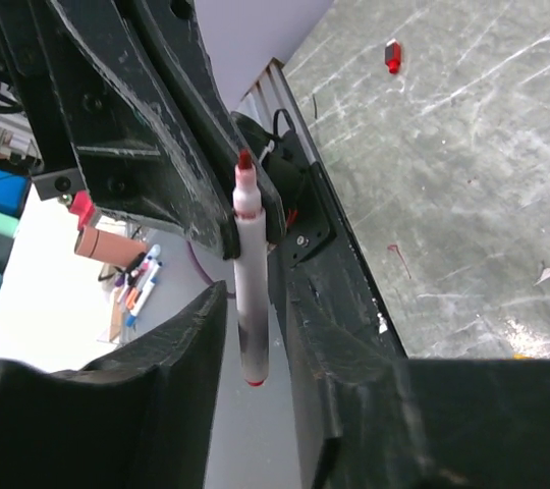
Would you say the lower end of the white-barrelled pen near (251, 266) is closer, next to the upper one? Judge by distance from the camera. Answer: No.
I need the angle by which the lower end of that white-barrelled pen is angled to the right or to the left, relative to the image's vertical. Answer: To the right by 2 deg.
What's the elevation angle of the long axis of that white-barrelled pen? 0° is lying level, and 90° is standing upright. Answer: 36 deg.
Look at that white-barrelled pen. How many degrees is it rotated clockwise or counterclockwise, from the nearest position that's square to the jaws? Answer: 0 deg.
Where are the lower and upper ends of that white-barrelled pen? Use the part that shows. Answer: (256, 385) and (246, 150)
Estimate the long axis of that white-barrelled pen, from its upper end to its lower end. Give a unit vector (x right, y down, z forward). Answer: [0.00, 0.81, 0.59]
